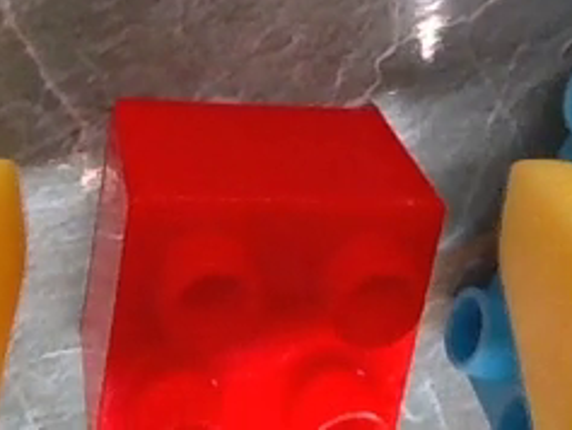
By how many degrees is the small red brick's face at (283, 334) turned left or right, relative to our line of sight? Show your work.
Normal (right, down, forward): x=0.25, y=0.51, z=-0.82
Result: 18° right
